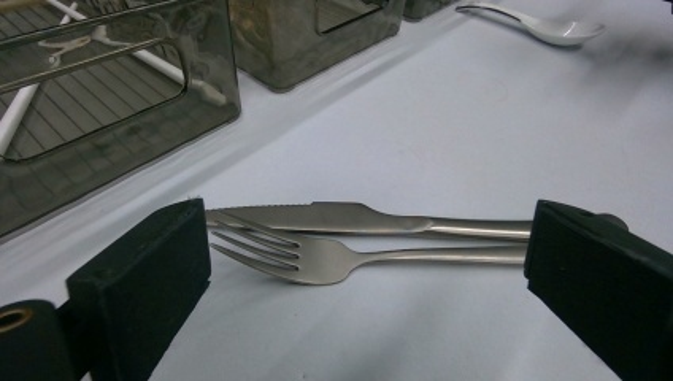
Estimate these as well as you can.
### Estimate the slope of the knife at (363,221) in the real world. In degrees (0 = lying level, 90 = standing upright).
1 deg

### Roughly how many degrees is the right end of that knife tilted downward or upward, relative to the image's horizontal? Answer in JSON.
{"direction": "down", "degrees": 4}

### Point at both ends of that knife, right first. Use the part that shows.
(530,232) and (207,211)

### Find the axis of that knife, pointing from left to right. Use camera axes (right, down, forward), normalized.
x=1.00, y=0.07, z=0.02

